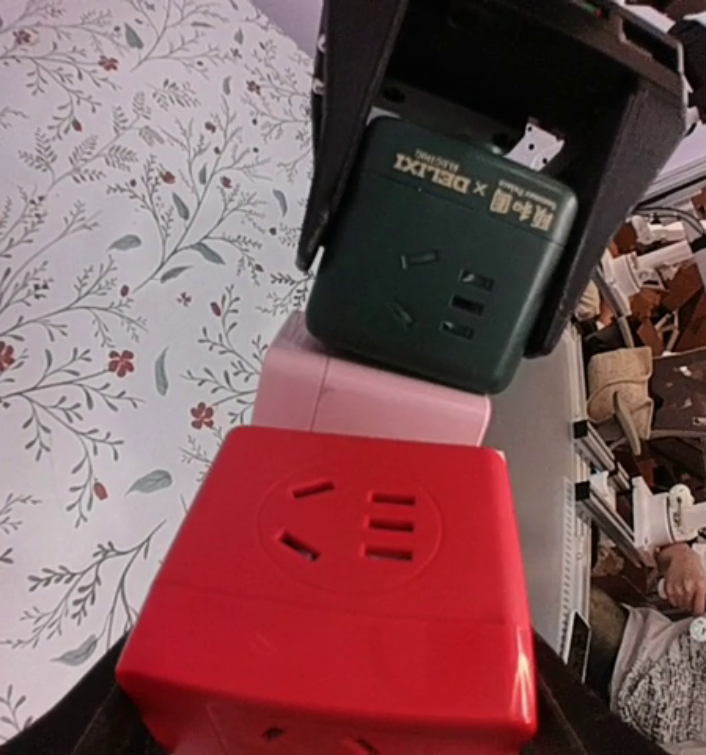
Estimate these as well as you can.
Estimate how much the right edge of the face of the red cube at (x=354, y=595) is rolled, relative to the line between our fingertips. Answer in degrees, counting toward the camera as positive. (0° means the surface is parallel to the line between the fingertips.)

0

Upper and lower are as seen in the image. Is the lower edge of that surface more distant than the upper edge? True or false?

false

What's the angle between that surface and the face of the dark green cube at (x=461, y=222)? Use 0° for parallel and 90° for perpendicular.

80°

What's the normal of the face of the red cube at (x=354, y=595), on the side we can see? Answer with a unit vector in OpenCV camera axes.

(0.03, -0.86, -0.52)

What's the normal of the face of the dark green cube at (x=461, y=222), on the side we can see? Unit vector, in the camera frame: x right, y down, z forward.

(-0.01, 0.36, -0.93)

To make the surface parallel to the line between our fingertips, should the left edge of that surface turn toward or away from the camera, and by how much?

turn it toward the camera by 3°

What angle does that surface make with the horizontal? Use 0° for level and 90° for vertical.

61°

